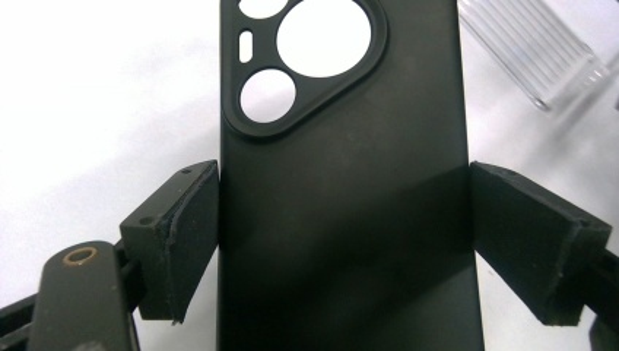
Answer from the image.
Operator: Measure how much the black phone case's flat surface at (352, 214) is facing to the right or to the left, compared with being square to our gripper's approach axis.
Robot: 4° to the left.
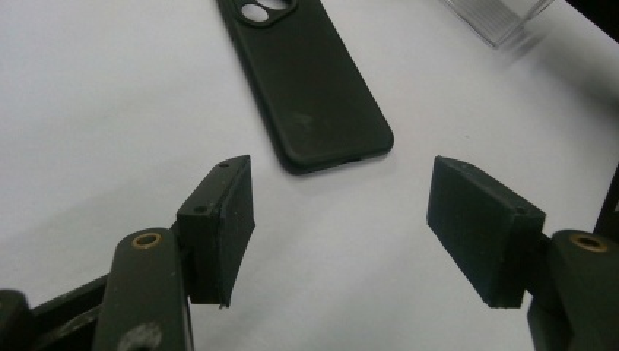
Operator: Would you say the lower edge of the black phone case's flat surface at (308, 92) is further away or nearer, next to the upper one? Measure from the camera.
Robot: Nearer.
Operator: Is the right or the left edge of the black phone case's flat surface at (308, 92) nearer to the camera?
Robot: The left edge.
